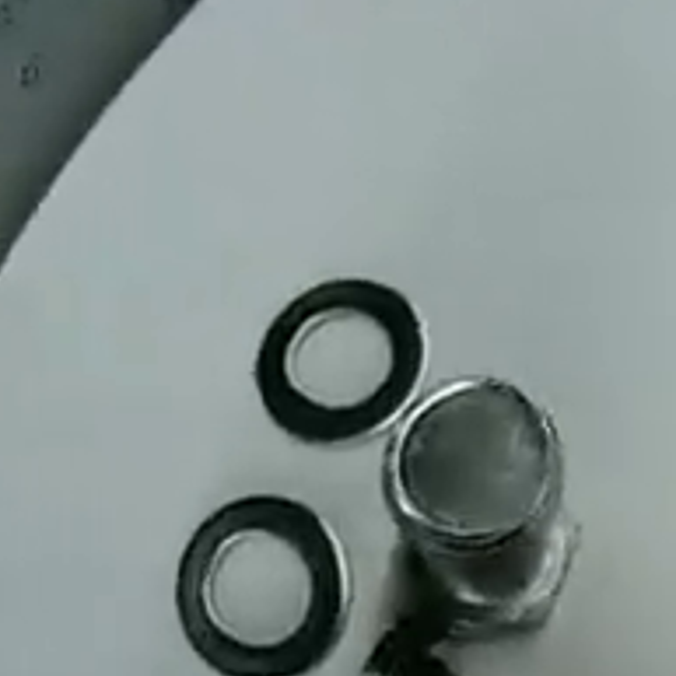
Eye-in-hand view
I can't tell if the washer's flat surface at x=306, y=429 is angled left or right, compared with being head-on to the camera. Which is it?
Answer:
Left
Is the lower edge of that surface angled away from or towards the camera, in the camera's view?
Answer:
Towards
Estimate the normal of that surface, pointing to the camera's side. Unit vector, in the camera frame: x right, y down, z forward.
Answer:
x=-0.23, y=-0.43, z=-0.87
